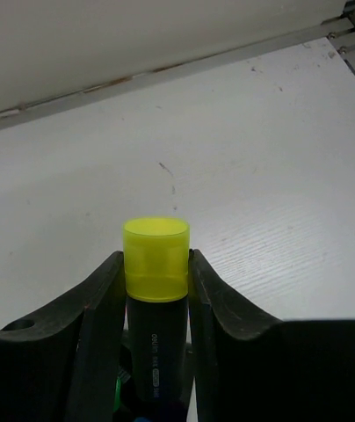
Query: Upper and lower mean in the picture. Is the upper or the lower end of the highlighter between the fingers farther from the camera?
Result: The lower end.
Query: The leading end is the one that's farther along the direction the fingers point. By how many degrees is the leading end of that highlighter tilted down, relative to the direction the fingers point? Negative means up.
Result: -56
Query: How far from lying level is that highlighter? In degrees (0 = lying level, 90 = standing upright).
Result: 41°.
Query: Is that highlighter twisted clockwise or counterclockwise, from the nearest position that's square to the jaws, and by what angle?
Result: 2° counterclockwise.
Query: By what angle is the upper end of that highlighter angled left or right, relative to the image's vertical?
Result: 3° left.
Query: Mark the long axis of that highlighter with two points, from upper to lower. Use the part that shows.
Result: (x=151, y=217) and (x=162, y=402)
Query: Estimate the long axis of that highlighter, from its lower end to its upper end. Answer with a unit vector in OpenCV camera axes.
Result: (-0.04, -0.96, -0.28)
